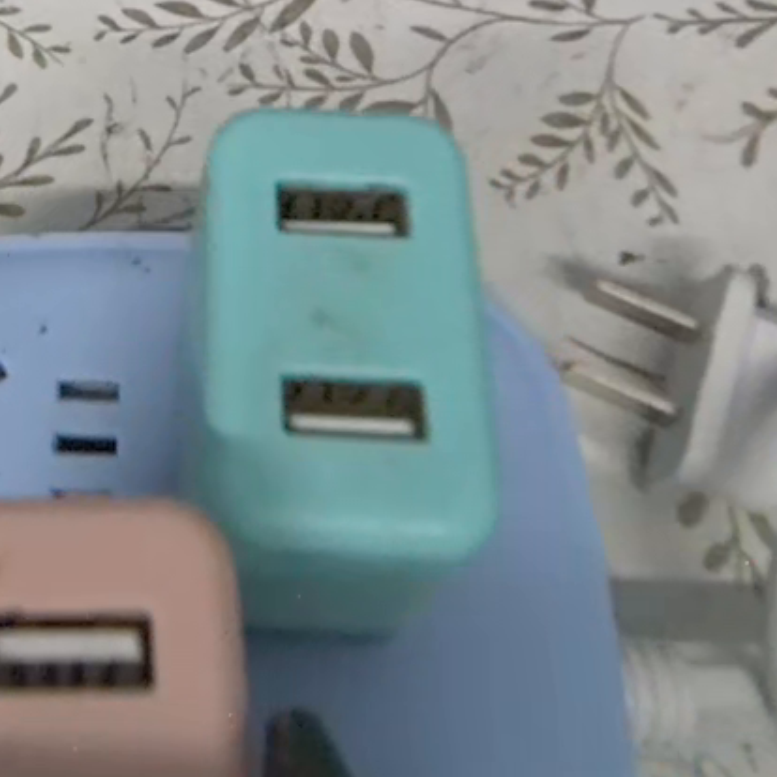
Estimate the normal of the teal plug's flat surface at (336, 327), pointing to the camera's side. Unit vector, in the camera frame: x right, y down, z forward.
[0.14, -0.30, -0.94]
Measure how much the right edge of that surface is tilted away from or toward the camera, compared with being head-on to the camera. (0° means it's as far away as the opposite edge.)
6° away
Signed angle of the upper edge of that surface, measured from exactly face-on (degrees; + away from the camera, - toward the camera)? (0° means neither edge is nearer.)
20
